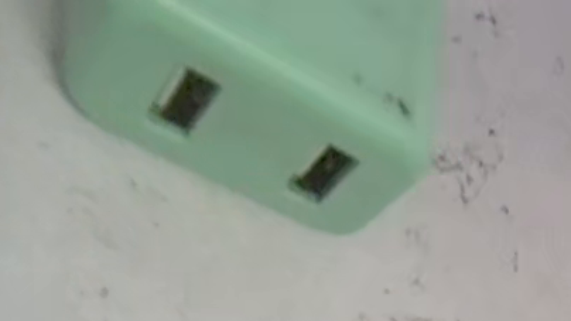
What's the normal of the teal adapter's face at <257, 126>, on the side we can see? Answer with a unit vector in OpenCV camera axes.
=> x=-0.12, y=0.85, z=-0.51
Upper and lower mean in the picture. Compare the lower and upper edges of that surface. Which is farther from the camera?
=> Lower
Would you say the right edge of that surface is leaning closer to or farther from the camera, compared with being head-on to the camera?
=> Closer
